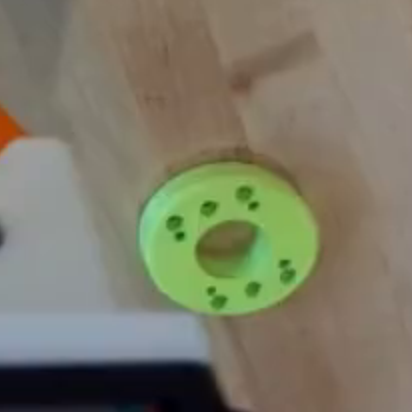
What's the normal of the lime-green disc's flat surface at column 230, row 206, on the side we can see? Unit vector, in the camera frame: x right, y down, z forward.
[0.32, 0.44, -0.84]
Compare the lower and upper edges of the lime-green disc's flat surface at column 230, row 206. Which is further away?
the lower edge
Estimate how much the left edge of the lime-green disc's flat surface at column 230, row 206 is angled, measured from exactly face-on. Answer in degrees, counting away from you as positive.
-23
